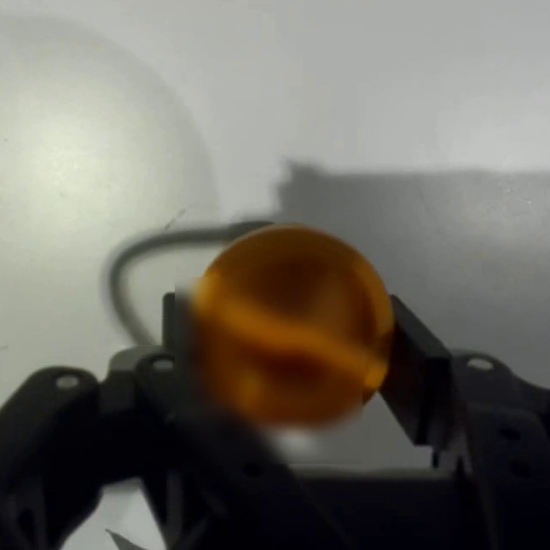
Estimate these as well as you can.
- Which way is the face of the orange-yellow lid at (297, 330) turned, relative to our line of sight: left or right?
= Right
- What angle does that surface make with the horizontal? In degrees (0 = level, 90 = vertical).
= 16 degrees
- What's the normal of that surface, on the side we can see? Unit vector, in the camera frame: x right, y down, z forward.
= (0.20, -0.11, -0.97)
